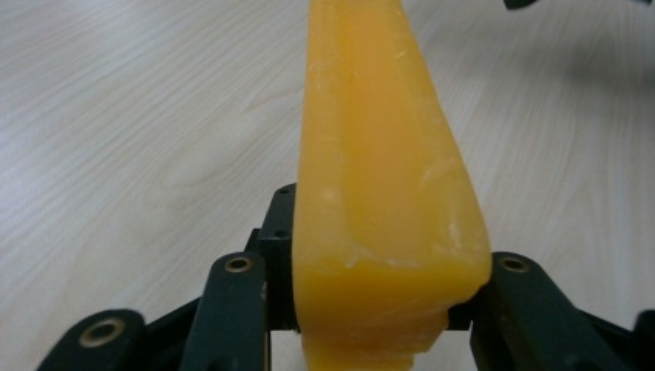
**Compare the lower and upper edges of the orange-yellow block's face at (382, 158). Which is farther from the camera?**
The upper edge

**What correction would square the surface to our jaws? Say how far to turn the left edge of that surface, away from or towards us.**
Turn it 1° away from us

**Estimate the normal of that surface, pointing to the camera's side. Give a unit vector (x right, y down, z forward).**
[0.03, -0.58, -0.81]

